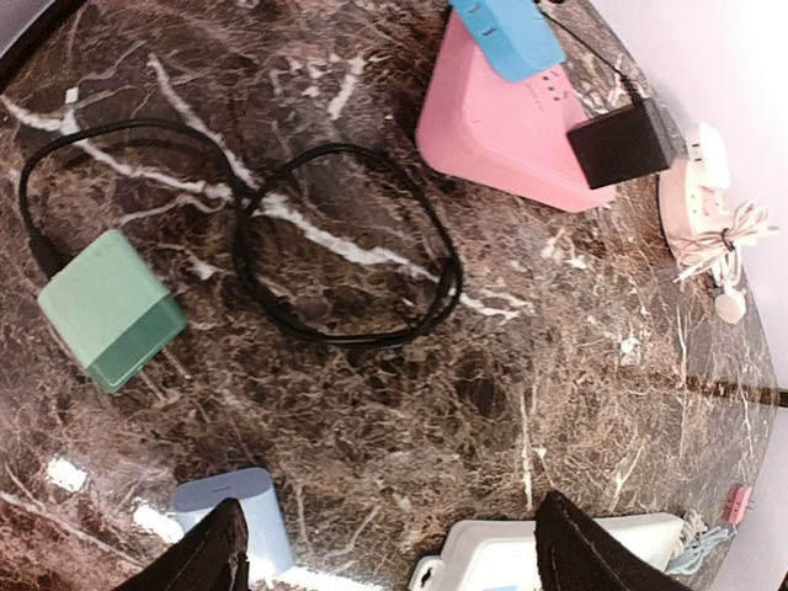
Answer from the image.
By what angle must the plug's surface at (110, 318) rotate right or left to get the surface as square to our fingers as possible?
turn it 30° left
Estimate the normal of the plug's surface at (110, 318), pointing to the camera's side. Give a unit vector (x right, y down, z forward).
(0.47, -0.02, -0.88)
